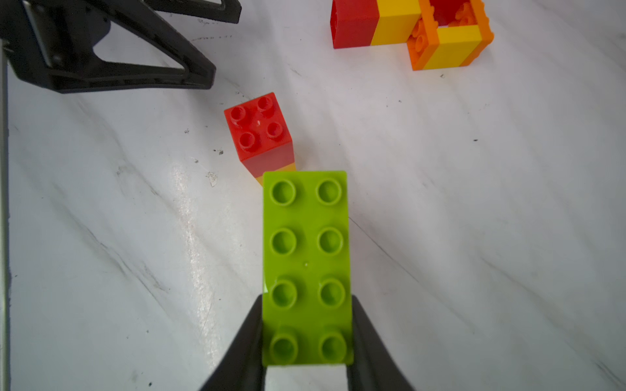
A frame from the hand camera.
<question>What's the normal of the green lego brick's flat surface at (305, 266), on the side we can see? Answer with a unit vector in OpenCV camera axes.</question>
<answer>(0.01, -0.07, -1.00)</answer>
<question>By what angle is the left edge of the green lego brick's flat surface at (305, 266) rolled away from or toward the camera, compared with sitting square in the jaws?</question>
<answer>1° away from the camera</answer>
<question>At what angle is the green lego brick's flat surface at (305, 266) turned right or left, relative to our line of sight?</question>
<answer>2° left</answer>
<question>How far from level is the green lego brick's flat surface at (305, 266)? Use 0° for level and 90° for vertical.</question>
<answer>7°</answer>
